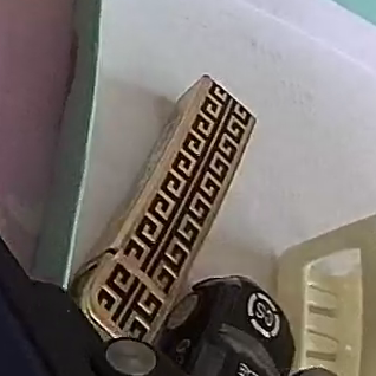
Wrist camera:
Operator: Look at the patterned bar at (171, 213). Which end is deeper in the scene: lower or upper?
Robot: upper
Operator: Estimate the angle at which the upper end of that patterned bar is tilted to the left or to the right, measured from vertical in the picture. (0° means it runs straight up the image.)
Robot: 28° right
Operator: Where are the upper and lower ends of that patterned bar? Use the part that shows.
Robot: (232, 88) and (100, 333)
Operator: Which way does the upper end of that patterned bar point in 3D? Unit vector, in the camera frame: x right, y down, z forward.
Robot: (0.35, -0.65, 0.67)
